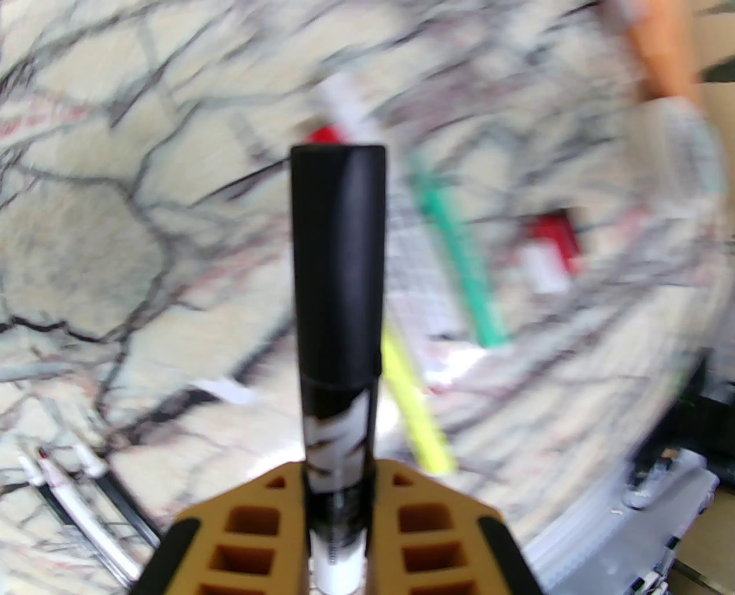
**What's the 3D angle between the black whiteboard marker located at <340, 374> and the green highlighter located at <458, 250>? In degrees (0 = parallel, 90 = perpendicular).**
28°

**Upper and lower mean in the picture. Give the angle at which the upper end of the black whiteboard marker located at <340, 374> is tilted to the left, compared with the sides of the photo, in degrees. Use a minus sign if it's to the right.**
0

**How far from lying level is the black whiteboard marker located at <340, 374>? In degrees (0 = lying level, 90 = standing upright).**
14°

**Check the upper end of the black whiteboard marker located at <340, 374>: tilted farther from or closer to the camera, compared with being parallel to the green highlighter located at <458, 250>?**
closer

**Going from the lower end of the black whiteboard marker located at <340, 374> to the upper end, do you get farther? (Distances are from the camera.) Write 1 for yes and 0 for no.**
0

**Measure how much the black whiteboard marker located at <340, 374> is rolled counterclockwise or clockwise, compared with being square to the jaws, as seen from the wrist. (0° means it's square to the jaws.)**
CCW by 1°

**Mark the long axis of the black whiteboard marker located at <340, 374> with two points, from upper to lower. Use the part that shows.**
<339, 144> and <339, 594>

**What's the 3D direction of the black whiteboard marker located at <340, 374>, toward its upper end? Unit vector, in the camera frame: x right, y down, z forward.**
[0.02, -0.93, -0.36]

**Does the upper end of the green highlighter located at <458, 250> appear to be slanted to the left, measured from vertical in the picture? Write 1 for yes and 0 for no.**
1

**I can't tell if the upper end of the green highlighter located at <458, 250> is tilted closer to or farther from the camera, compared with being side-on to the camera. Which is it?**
closer

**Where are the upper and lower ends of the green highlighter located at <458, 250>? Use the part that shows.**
<412, 154> and <497, 349>

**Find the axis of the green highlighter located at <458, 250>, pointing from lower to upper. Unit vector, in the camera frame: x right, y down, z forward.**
[-0.44, -0.87, -0.22]

